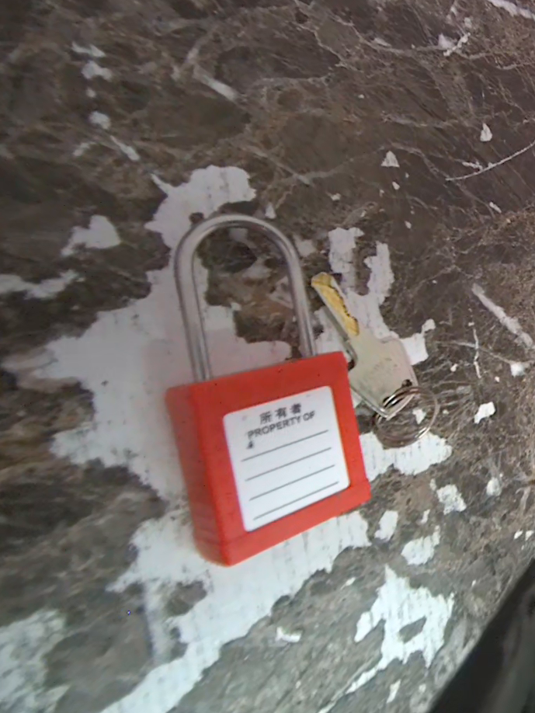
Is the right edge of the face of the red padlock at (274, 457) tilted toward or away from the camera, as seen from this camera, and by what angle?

21° away

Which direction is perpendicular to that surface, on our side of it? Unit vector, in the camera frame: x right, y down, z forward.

(0.34, -0.06, -0.94)

